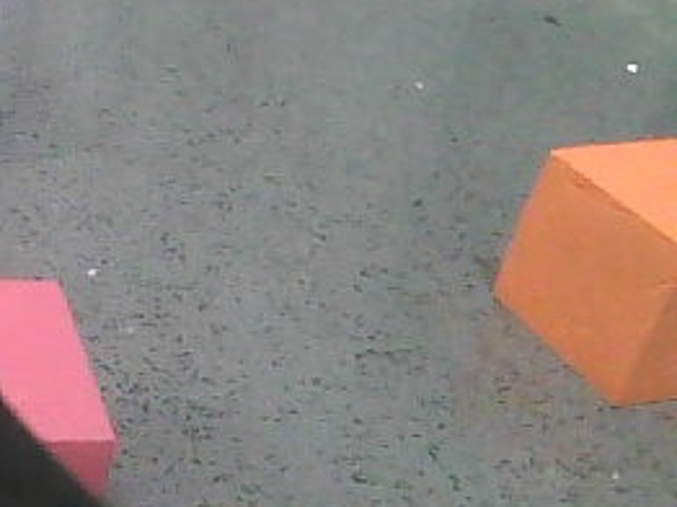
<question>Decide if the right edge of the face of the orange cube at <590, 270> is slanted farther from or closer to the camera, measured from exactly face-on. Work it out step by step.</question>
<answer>Normal (right, down, forward): x=-0.81, y=0.12, z=-0.57
Result: Closer to the camera.</answer>
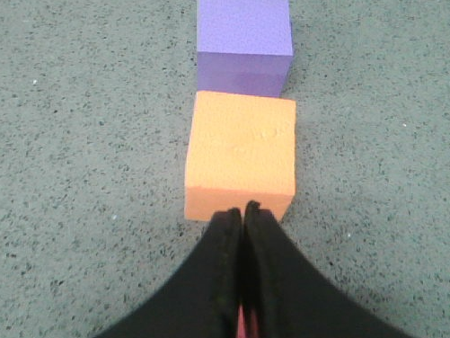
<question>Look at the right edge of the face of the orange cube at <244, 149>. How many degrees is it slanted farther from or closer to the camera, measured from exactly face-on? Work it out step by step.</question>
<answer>Normal (right, down, forward): x=0.05, y=-0.37, z=-0.93
Result: Farther from the camera by 6 degrees.</answer>
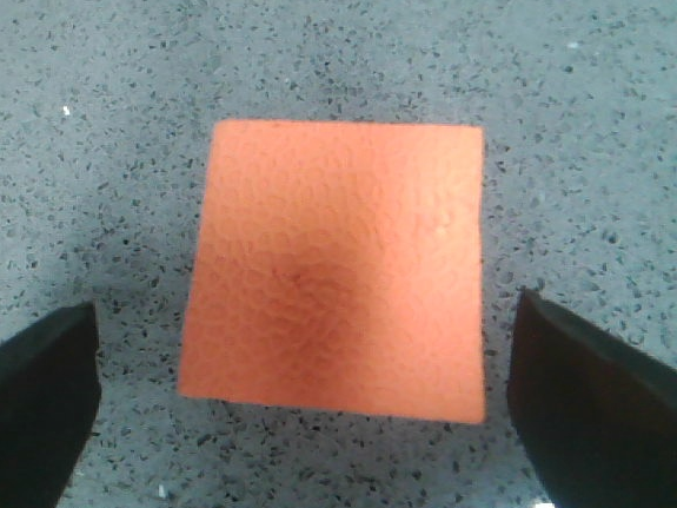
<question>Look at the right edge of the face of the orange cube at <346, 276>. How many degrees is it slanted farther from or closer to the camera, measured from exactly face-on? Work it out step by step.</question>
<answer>Normal (right, down, forward): x=-0.07, y=-0.19, z=-0.98
Result: Closer to the camera by 3 degrees.</answer>
